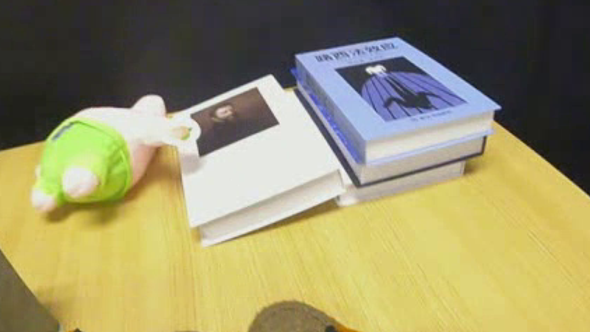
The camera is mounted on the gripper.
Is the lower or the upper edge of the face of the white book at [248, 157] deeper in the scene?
the upper edge
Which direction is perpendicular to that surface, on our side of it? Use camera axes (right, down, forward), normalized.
(-0.27, -0.75, -0.61)
